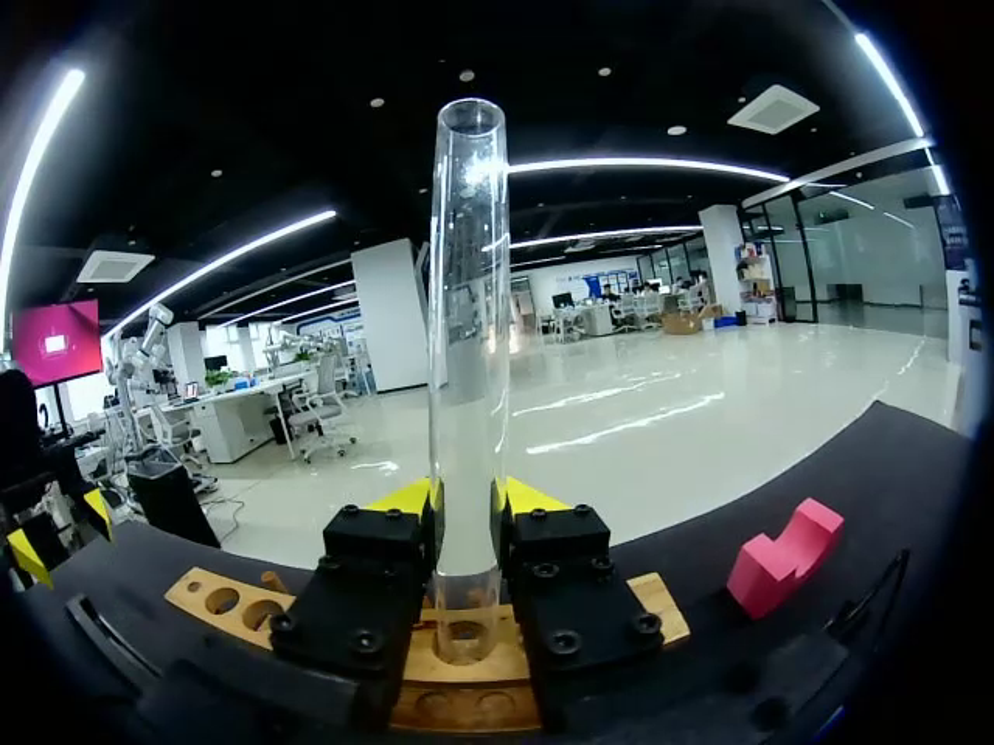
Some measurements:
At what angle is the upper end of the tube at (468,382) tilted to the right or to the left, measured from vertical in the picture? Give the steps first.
Ends: upper (472,99); lower (468,663)
Result: 0°

